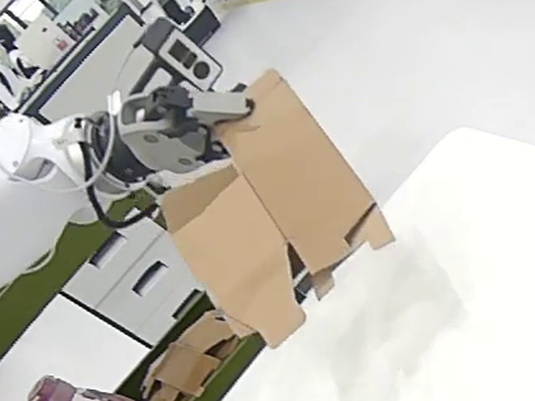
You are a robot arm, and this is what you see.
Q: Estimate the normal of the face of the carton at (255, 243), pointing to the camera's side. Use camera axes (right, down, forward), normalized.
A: (-0.41, -0.35, -0.85)
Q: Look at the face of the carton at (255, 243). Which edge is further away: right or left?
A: the left edge
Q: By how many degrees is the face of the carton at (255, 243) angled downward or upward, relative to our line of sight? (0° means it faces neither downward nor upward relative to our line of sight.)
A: 18 degrees upward
